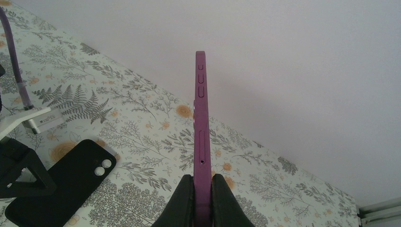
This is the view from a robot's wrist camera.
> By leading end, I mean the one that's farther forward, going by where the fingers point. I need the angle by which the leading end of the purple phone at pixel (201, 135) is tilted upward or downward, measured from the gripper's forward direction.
19° up
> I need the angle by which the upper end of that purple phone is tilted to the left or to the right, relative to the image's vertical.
1° left
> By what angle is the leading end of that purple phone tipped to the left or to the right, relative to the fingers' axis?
2° left
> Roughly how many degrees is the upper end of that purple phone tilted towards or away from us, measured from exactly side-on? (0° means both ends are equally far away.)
49° away
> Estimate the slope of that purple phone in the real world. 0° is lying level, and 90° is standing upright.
6°
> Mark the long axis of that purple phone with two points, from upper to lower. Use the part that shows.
(200, 51) and (203, 226)
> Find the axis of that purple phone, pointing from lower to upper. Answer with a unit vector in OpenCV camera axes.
(0.00, -0.69, 0.72)
